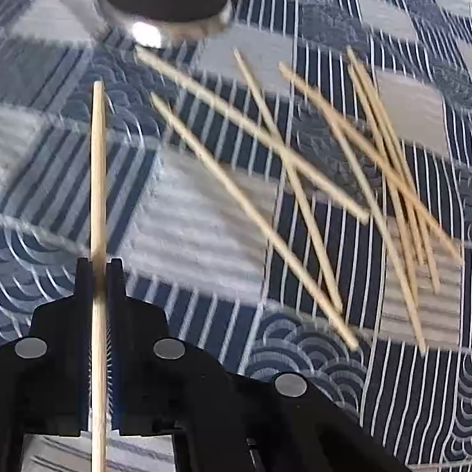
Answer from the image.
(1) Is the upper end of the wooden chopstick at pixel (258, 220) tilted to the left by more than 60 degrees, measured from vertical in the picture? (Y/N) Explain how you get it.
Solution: Ends: upper (149, 95); lower (357, 349)
Result: N
